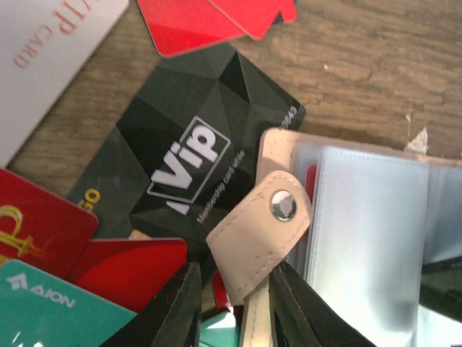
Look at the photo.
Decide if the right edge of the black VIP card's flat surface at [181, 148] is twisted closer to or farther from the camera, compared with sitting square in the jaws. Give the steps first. Normal (right, down, forward): [0.31, 0.04, -0.95]
Line between the fingertips: [1.00, -0.01, -0.02]
Result: Farther.
